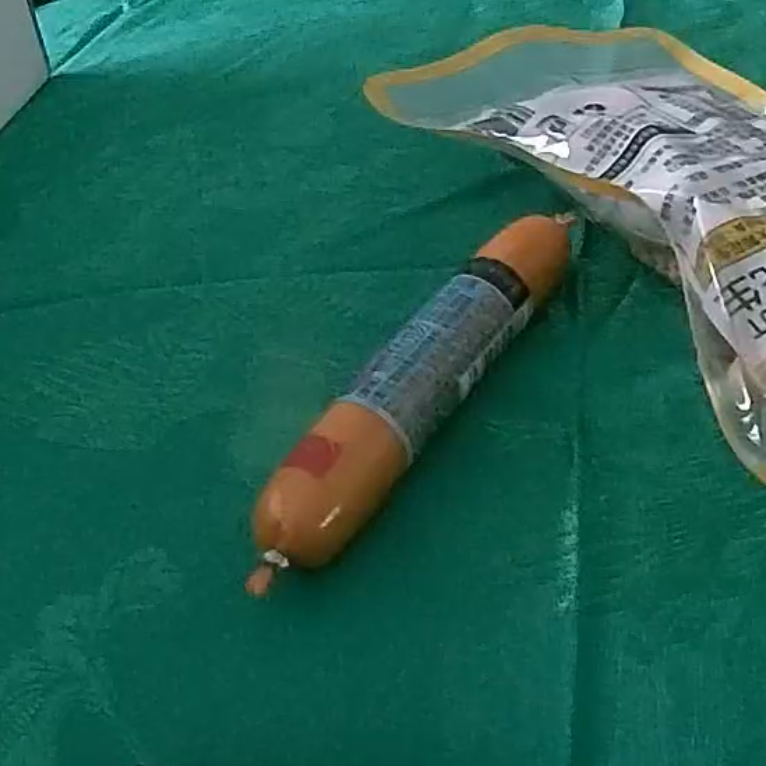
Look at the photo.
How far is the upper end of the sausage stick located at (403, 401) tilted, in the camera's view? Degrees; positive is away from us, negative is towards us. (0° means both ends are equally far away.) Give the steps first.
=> Ends: upper (564, 216); lower (251, 593)
Axis, lower to upper (right, down, forward): [0.57, -0.66, 0.50]
Result: 32
